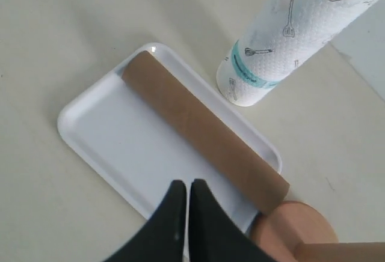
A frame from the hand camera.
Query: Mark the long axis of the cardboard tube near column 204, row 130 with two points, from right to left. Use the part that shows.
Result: column 280, row 202 and column 130, row 61
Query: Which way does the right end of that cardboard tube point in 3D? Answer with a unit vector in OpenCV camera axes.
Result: x=0.72, y=0.68, z=-0.11
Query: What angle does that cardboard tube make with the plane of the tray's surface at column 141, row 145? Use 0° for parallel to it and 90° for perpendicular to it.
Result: 7°.
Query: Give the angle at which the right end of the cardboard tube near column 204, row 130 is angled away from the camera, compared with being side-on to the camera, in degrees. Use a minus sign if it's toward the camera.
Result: -6
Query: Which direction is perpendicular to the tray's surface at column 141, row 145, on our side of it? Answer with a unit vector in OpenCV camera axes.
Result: x=0.32, y=-0.32, z=-0.89
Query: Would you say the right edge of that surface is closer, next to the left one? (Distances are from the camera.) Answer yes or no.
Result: No.
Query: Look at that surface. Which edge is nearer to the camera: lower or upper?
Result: The lower edge.
